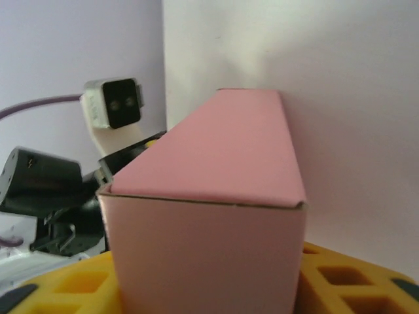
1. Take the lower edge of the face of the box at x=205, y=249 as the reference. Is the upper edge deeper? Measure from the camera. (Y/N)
N
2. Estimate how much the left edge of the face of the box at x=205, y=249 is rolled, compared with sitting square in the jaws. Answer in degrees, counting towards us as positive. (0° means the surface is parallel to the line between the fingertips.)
-7
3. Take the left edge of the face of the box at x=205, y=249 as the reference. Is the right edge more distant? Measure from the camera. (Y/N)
N
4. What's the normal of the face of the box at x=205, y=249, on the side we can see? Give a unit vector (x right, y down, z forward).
[-0.14, 0.34, -0.93]
